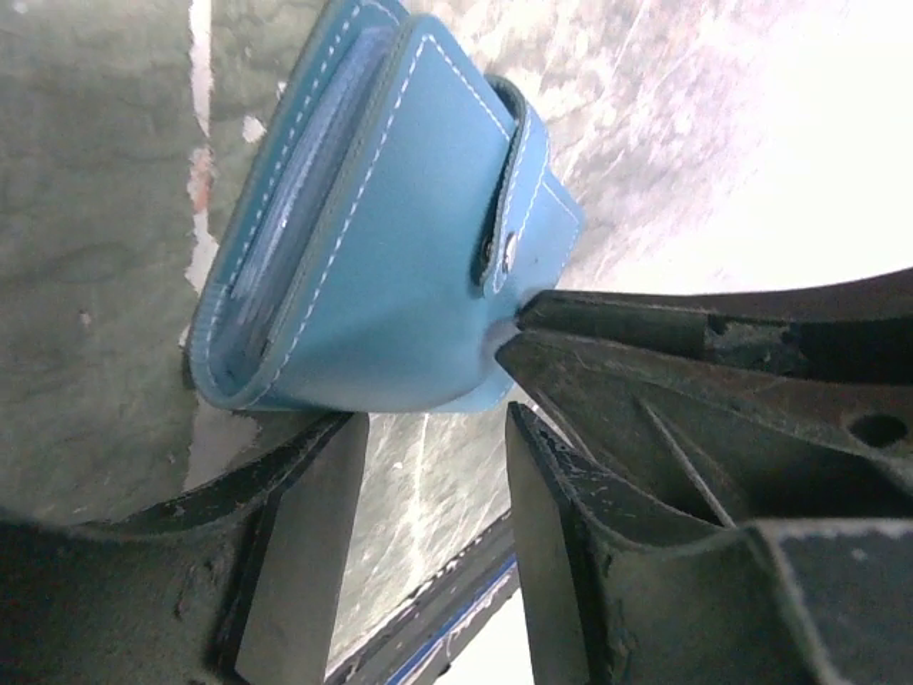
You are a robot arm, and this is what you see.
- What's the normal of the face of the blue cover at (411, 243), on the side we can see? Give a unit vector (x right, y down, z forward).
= x=0.77, y=0.43, z=-0.46
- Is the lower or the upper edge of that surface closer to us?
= the upper edge
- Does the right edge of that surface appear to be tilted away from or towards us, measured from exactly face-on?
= away from us
